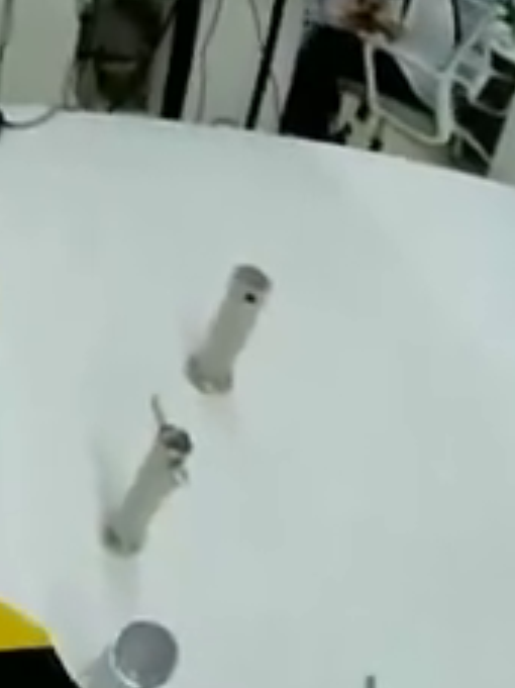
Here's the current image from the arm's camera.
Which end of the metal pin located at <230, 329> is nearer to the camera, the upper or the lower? upper
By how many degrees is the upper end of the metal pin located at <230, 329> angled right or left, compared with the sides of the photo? 24° right
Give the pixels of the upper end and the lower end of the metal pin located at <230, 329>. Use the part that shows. <256, 268> and <201, 389>
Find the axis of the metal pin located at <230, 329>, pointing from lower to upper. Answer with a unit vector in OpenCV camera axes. [0.39, -0.73, -0.57]
